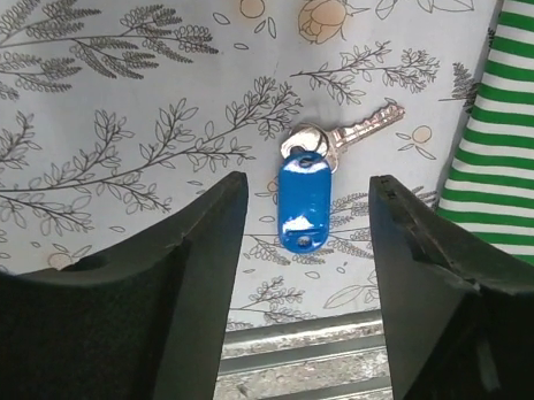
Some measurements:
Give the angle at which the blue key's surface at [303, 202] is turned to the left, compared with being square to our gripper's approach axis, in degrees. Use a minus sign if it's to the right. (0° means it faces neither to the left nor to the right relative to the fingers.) -9
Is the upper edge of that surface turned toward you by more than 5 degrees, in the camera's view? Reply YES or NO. YES
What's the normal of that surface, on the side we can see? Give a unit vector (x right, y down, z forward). x=0.04, y=0.46, z=-0.89
